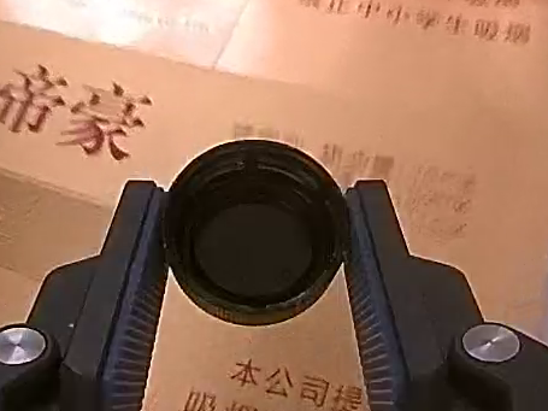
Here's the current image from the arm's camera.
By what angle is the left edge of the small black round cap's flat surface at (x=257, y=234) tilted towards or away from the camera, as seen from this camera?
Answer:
3° away
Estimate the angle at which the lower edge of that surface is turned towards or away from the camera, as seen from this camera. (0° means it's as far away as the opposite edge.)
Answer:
5° away
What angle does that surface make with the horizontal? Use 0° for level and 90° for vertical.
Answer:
29°
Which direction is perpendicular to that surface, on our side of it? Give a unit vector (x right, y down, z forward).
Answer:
[-0.03, 0.04, -1.00]
